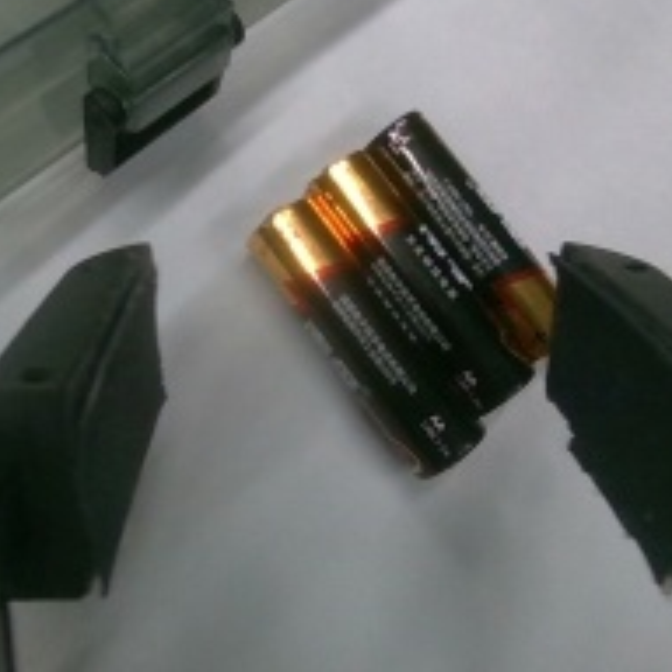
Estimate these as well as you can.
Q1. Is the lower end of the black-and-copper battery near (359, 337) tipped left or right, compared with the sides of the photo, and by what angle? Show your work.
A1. Ends: lower (451, 465); upper (271, 214)
Result: Right by 36 degrees.

